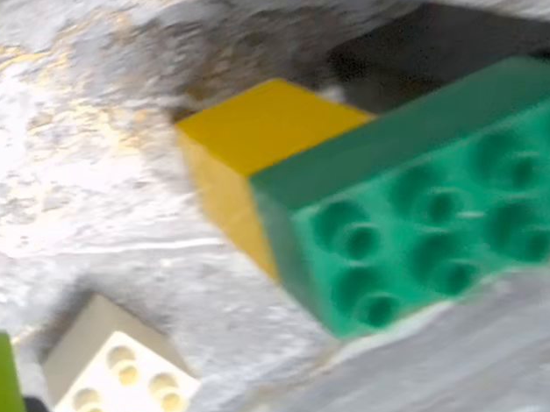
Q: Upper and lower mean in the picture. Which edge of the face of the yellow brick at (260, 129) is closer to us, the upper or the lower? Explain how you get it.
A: Normal (right, down, forward): x=-0.21, y=-0.80, z=-0.56
Result: lower
